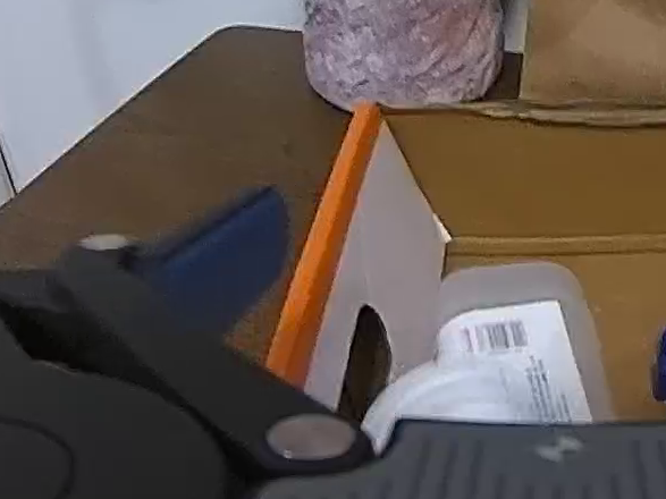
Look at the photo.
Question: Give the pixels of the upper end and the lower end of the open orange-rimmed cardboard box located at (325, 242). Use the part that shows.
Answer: (370, 105) and (283, 380)

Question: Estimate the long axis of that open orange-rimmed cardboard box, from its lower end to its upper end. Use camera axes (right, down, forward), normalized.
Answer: [0.20, -0.65, 0.73]

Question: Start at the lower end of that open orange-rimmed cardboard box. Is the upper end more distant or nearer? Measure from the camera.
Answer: More distant.

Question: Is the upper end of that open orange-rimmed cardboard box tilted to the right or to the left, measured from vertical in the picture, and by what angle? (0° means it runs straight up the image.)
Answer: Right by 17°.

